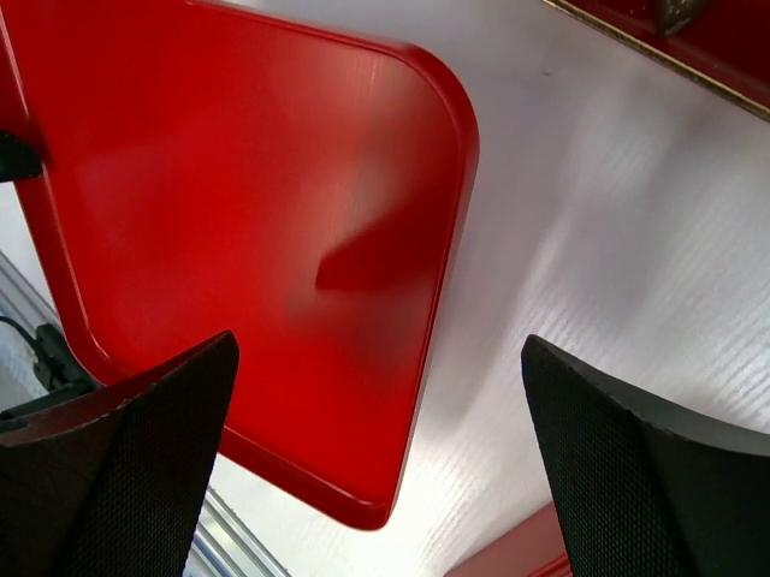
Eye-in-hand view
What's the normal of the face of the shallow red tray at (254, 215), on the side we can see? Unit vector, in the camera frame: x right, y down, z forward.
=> x=-0.44, y=0.42, z=-0.80
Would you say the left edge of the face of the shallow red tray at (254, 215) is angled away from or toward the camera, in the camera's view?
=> Away
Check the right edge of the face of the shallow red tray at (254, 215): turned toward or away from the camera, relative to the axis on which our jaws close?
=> Toward
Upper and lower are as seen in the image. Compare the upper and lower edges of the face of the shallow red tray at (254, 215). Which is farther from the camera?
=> Lower
